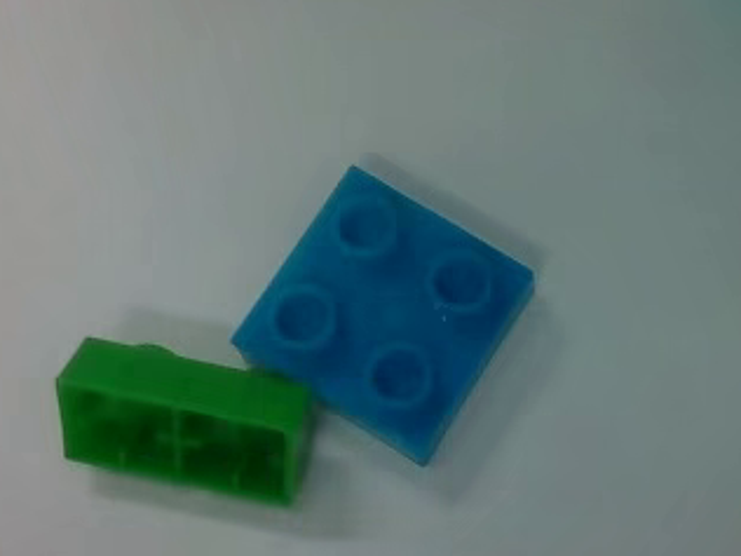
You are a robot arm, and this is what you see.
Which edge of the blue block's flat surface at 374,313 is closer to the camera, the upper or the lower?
the lower edge
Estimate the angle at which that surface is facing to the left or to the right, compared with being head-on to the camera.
2° to the left
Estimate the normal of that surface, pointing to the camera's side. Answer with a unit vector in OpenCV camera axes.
x=-0.04, y=-0.27, z=-0.96
